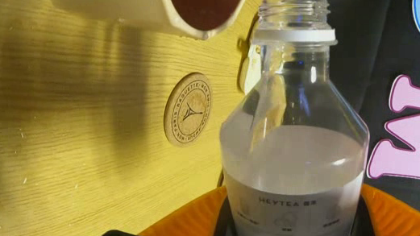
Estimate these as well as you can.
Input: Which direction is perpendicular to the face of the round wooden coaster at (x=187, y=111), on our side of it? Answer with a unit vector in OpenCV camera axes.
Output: [0.86, 0.19, -0.47]
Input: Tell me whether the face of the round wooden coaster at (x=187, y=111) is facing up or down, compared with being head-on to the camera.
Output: Down
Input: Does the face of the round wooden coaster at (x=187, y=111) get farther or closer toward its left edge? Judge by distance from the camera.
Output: Closer
